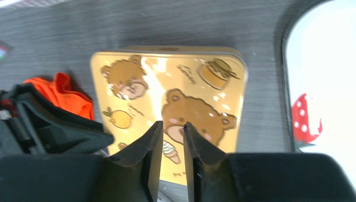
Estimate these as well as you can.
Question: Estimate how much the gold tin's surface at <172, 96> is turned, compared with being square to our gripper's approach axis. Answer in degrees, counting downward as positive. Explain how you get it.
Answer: Normal (right, down, forward): x=-0.34, y=0.38, z=-0.86
Fingers: x=-0.01, y=-0.76, z=0.65
Result: -26

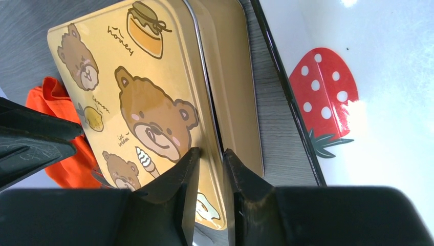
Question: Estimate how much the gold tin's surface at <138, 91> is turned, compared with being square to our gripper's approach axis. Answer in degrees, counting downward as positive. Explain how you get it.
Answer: Normal (right, down, forward): x=-0.53, y=0.45, z=-0.72
Fingers: x=-0.01, y=-0.76, z=0.65
Result: -17

